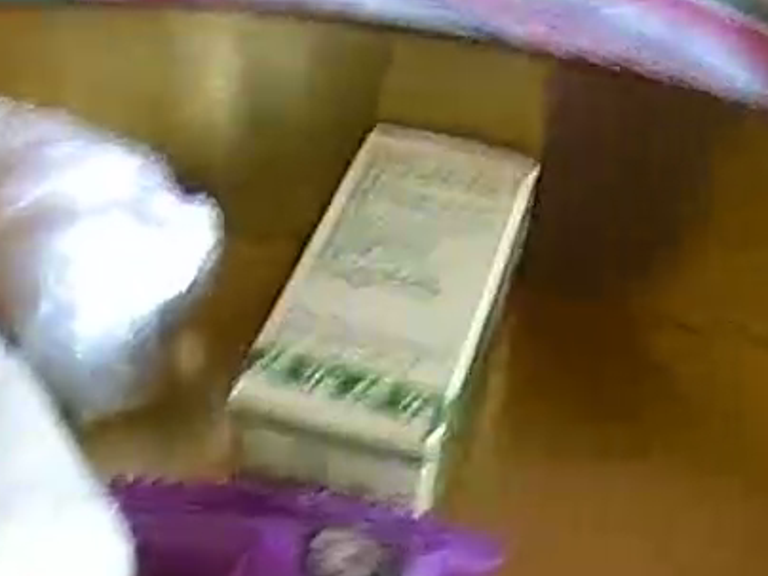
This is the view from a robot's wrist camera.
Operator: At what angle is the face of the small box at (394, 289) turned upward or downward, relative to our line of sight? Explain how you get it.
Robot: Normal (right, down, forward): x=0.06, y=-0.73, z=-0.68
Result: up by 47 deg
